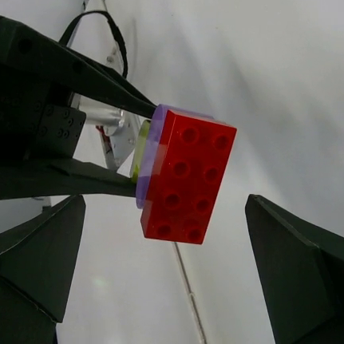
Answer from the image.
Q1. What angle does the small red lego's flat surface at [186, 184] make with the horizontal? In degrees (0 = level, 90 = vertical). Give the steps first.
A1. Normal (right, down, forward): x=0.10, y=0.32, z=-0.94
Up: x=-0.81, y=-0.01, z=-0.58
Result: 62 degrees

